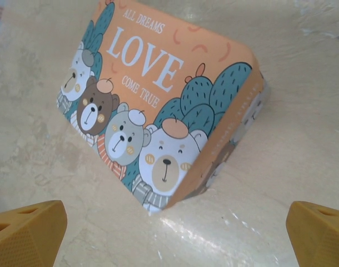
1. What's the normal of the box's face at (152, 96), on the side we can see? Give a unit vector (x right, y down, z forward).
(-0.56, -0.09, -0.82)
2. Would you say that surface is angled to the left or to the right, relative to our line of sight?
left
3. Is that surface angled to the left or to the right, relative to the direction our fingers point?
left
